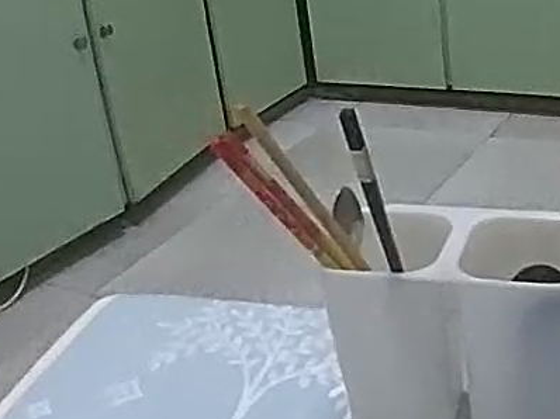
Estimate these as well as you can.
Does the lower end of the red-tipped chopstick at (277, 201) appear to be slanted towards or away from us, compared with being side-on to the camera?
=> away from us
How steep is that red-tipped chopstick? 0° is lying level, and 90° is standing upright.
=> 61°
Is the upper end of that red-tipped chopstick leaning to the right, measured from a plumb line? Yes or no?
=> no
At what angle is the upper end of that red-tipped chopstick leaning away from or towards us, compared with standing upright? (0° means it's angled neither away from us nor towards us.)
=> 10° towards us
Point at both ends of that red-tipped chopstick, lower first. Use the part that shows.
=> (338, 267) and (216, 135)
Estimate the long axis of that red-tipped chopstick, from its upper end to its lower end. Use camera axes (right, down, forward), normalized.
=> x=0.58, y=0.62, z=0.52
